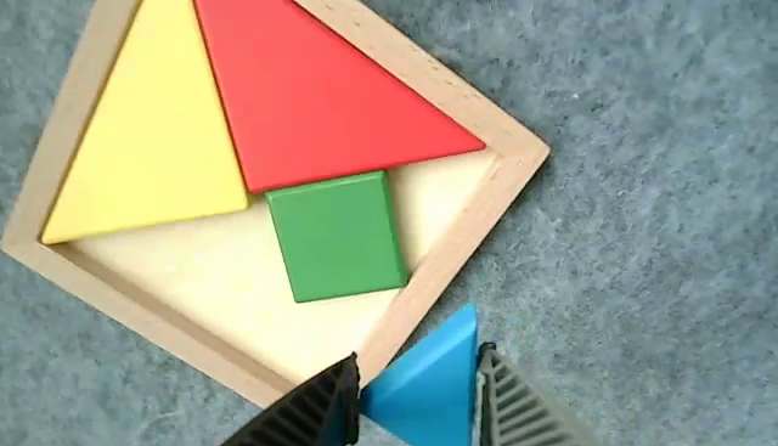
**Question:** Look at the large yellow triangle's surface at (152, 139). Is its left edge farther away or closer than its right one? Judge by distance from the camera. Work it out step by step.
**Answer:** Normal (right, down, forward): x=-0.10, y=0.23, z=-0.97
Result: Farther away

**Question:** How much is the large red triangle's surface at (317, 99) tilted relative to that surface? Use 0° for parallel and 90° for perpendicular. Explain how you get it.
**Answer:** Normal (right, down, forward): x=-0.07, y=0.23, z=-0.97
Other normal: x=-0.10, y=0.23, z=-0.97
Result: 2 degrees

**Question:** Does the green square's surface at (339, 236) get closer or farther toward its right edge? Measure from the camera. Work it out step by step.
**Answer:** Normal (right, down, forward): x=-0.09, y=0.25, z=-0.96
Result: Closer

